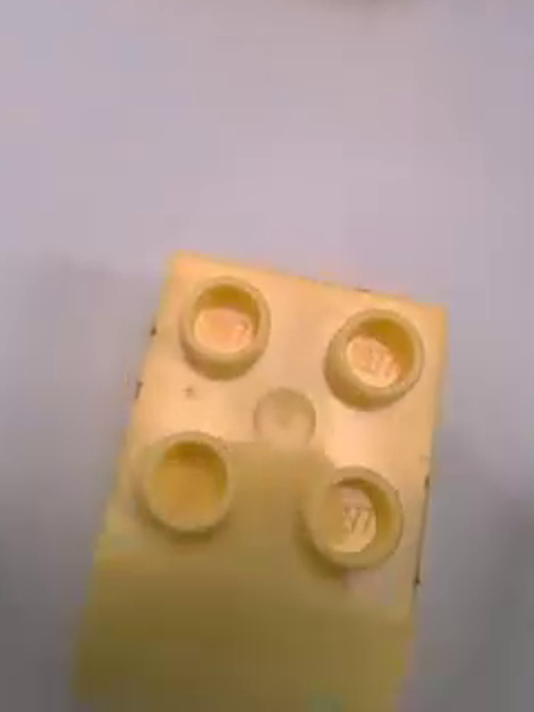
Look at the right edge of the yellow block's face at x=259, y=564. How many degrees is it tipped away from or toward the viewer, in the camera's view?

3 deg away from the viewer

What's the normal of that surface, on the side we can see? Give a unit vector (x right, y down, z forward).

x=0.05, y=-0.14, z=-0.99

